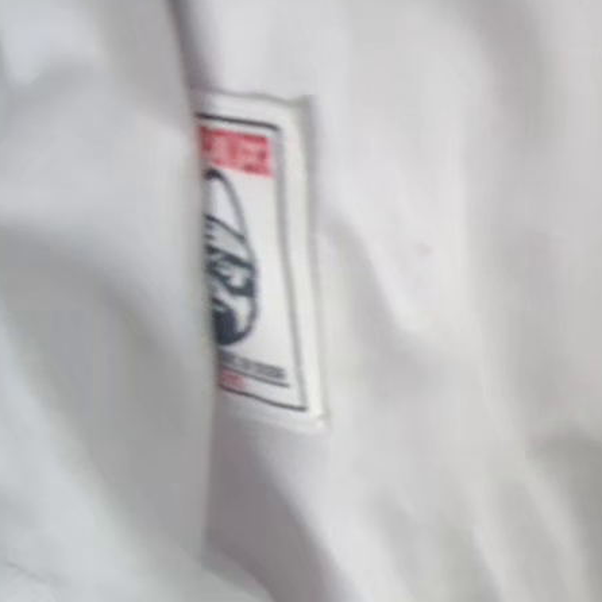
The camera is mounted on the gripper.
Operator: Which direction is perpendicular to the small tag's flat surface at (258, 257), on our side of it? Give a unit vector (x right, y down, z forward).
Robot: x=-0.76, y=0.27, z=-0.59
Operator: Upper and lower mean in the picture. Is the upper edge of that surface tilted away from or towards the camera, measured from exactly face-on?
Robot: Towards
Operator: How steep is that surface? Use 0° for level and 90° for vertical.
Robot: 2°
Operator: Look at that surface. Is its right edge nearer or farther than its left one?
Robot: Nearer
